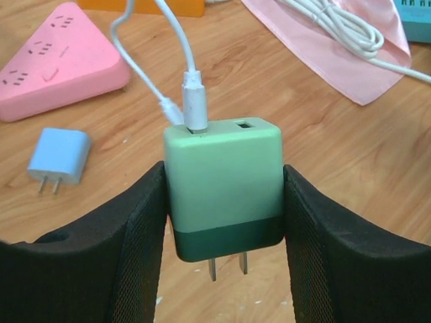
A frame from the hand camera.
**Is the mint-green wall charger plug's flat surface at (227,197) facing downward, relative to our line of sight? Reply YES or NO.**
YES

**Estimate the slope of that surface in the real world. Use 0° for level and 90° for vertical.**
42 deg

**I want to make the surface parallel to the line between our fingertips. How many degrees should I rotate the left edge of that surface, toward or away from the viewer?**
turn it away from the viewer by 11 deg

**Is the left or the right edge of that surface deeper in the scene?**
right

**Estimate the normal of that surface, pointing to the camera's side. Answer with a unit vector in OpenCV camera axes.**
[0.14, 0.27, -0.95]

